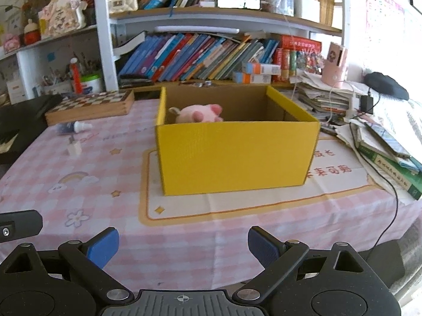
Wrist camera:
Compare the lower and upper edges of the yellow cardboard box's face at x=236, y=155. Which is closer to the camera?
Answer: Upper.
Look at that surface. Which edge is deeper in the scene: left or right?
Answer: Right.
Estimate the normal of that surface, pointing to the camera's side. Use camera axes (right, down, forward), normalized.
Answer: (0.15, 0.54, -0.83)
